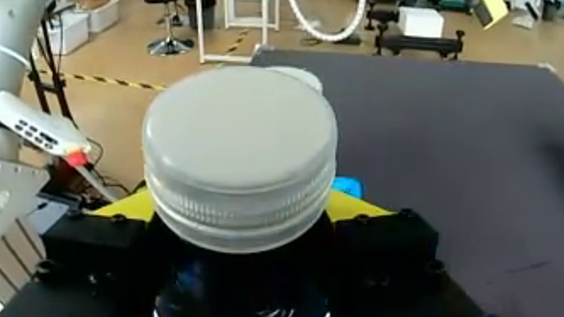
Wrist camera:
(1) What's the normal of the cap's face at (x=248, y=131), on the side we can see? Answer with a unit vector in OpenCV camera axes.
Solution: (0.08, -0.57, -0.82)
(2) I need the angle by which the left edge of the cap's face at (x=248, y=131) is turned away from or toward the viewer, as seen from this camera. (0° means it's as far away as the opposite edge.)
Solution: 1° toward the viewer.
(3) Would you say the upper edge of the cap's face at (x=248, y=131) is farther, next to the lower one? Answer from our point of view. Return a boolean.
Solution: True
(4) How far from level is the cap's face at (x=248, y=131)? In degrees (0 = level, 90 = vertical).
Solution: 15°.
